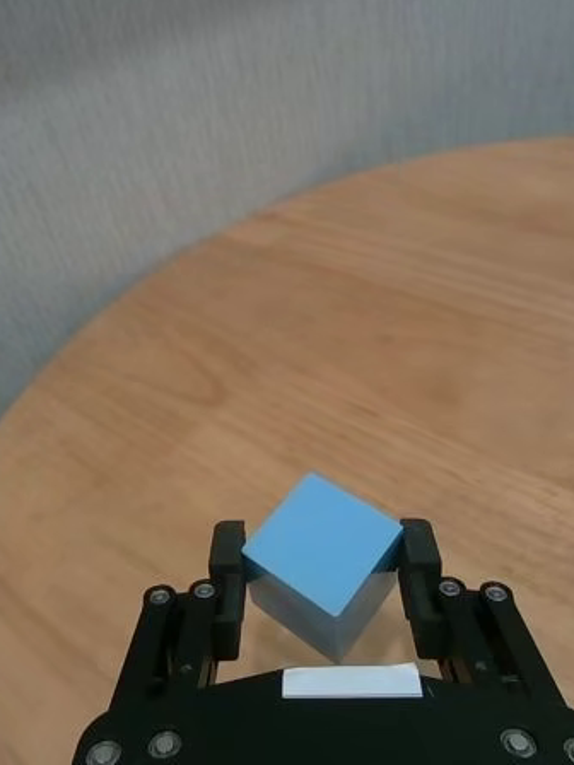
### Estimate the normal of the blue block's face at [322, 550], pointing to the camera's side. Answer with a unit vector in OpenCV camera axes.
(-0.05, -0.66, -0.75)

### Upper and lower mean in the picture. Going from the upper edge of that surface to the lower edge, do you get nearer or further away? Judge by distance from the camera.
Nearer.

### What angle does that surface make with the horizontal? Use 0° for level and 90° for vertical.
8°.

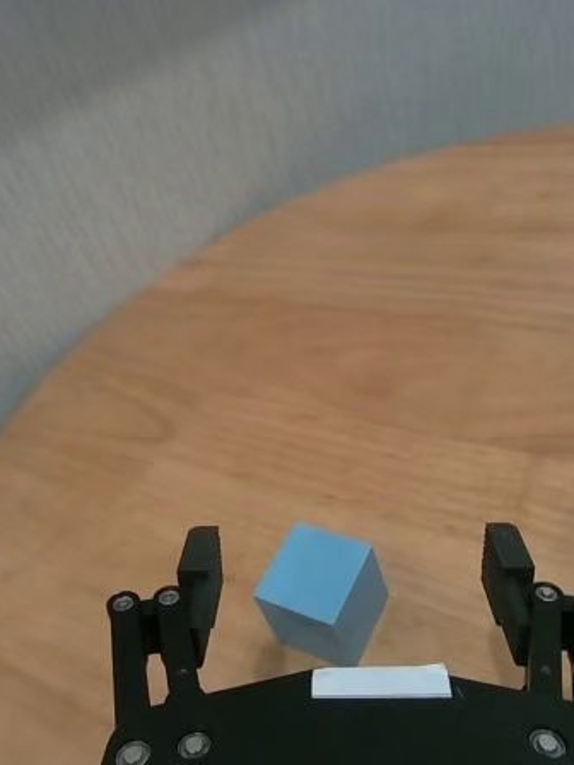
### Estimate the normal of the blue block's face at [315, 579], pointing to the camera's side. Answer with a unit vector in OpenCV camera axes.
(-0.26, -0.72, -0.64)

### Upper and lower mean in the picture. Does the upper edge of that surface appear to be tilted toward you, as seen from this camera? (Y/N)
N

